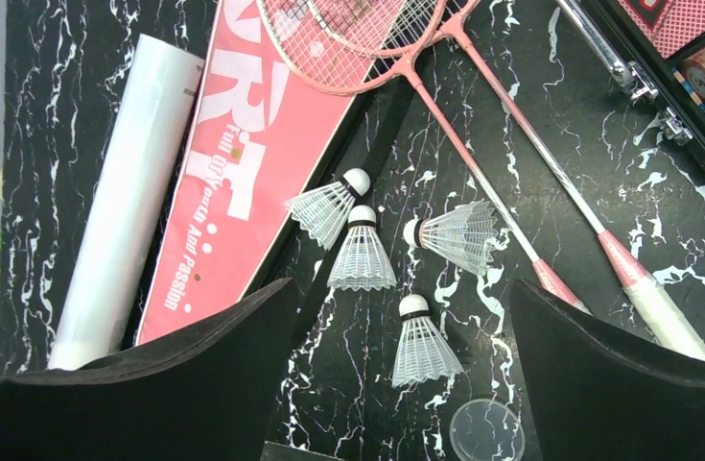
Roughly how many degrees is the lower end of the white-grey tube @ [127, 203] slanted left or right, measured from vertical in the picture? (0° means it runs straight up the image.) 16 degrees left
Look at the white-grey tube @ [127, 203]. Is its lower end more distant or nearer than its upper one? more distant
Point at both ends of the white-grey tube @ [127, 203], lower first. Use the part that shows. [81, 369] and [172, 46]
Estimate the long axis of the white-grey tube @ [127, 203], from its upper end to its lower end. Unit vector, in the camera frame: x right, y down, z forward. [-0.32, 0.94, 0.14]
